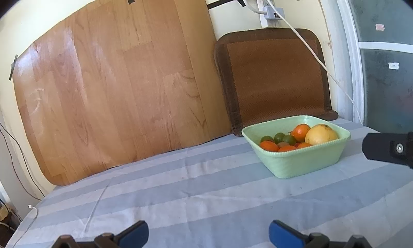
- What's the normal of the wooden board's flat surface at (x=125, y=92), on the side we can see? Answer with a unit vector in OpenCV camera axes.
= [0.07, 0.18, -0.98]
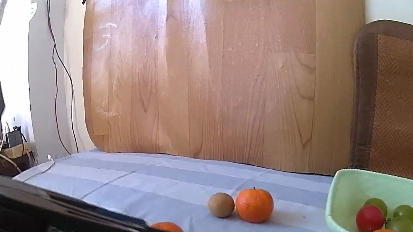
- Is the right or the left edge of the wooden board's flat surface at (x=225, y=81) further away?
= left
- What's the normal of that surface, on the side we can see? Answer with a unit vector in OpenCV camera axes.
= [-0.51, 0.05, -0.86]
